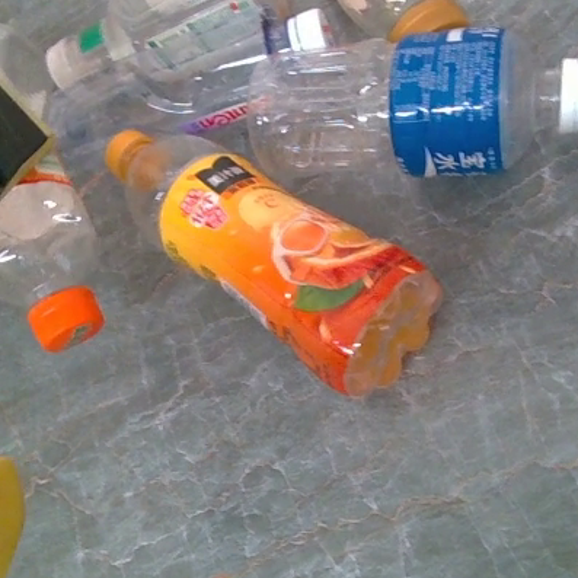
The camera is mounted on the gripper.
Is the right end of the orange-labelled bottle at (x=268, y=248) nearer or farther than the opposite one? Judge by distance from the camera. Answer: Nearer.
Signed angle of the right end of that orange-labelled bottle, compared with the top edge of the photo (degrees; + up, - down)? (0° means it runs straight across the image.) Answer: -37
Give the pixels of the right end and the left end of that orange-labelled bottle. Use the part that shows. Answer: (x=414, y=358) and (x=117, y=134)
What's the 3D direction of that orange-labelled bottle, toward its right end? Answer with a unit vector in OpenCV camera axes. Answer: (0.67, 0.53, -0.51)
